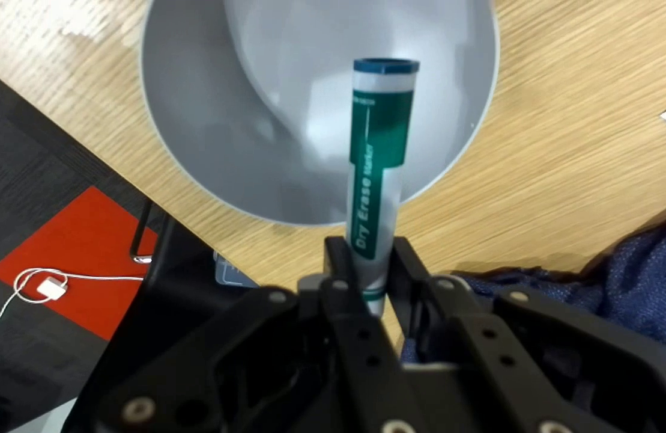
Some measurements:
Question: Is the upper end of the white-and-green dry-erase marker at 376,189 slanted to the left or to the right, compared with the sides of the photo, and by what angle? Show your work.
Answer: Ends: upper 386,58; lower 367,314
Result: 4° right

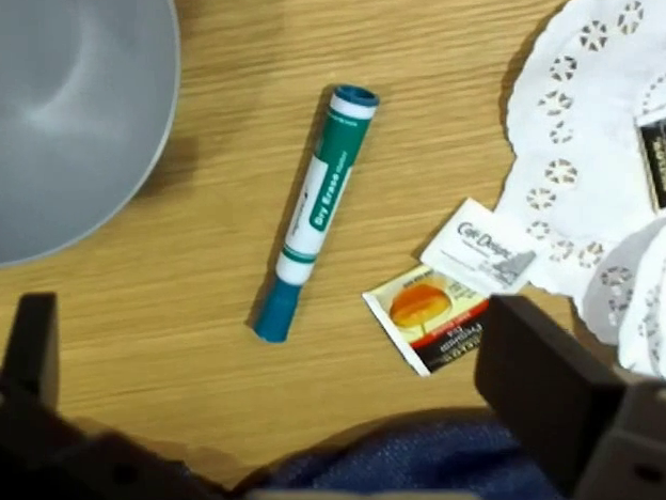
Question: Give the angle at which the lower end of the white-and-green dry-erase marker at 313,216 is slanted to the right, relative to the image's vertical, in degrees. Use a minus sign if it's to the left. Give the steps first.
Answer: Ends: lower 267,341; upper 361,87
Result: -20

